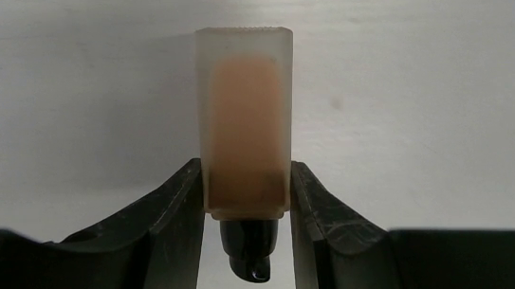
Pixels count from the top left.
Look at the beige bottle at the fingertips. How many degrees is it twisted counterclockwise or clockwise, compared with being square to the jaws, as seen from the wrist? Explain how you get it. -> Ends: upper (240, 28); lower (249, 220)
Axis, lower to upper (right, down, forward): x=-0.04, y=-0.98, z=-0.22
Fingers: x=0.02, y=-0.80, z=0.60
Result: counterclockwise by 3 degrees
